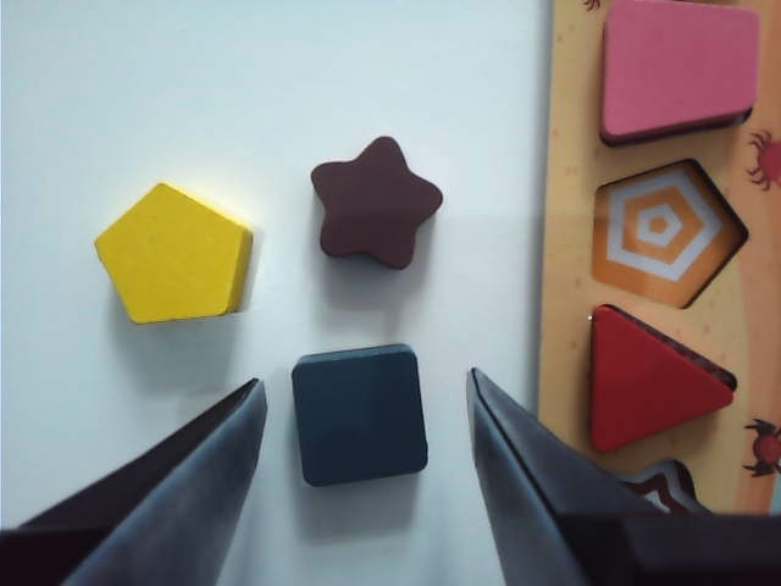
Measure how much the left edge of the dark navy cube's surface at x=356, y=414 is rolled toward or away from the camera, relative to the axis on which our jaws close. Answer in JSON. {"direction": "none", "degrees": 0}
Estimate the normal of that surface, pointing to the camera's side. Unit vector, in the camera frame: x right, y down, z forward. x=0.02, y=0.04, z=-1.00
